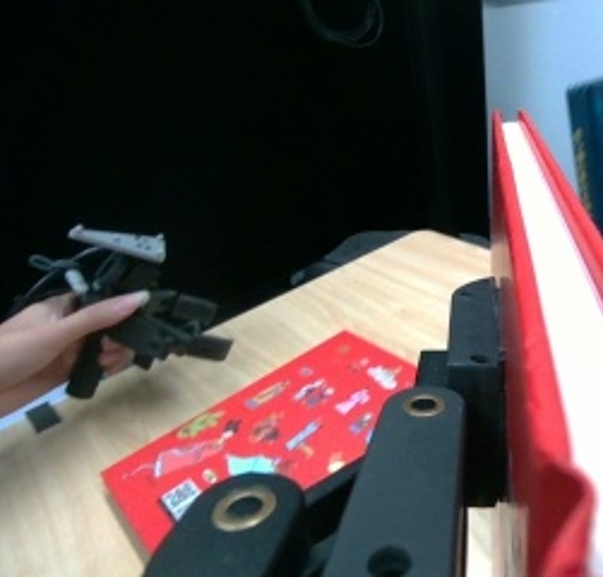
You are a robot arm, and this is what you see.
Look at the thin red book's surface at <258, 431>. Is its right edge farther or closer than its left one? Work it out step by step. Normal (right, down, forward): (-0.27, -0.87, -0.42)
Result: closer
